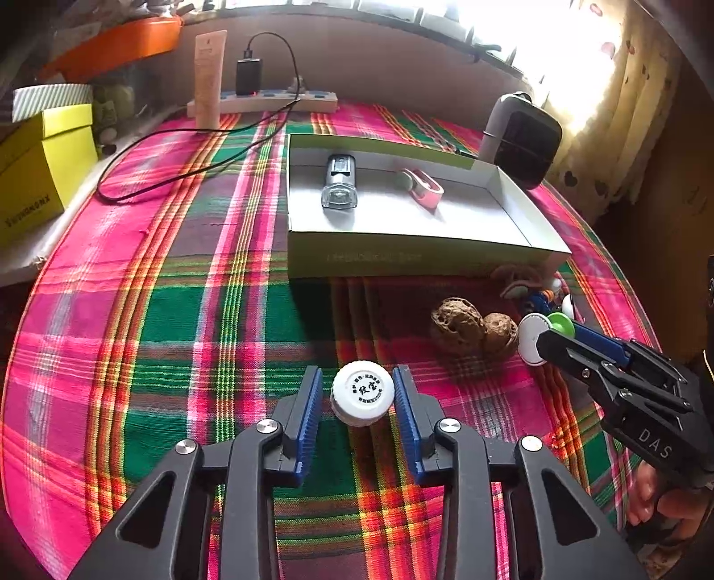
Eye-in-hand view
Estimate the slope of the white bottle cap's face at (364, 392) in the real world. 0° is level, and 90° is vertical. 6°
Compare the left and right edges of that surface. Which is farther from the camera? the right edge
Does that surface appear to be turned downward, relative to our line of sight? no
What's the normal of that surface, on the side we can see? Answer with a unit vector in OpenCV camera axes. x=0.12, y=-0.56, z=-0.82
